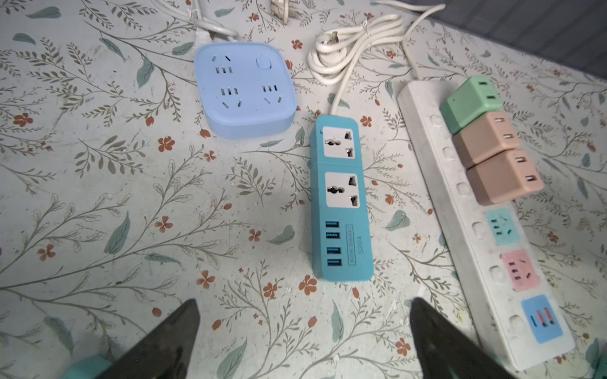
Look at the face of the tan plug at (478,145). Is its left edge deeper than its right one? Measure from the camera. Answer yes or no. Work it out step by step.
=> Normal (right, down, forward): [-0.97, 0.12, -0.22]
Result: yes
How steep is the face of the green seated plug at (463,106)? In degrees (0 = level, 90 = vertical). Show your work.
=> Normal (right, down, forward): [-0.97, 0.12, -0.20]
Up: [0.18, -0.33, -0.93]
Result: 89 degrees
